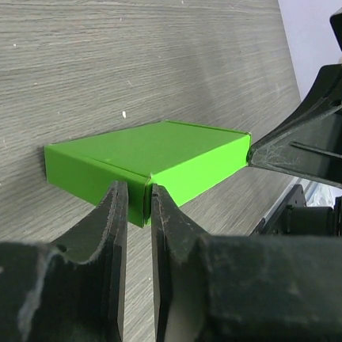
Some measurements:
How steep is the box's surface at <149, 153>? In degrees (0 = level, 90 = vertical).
70 deg
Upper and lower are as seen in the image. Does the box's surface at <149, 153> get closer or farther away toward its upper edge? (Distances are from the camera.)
farther away
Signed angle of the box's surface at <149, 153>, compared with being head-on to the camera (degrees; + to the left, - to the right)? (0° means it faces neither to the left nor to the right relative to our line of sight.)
-5
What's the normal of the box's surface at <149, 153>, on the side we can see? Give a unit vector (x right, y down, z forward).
[0.05, -0.94, -0.34]
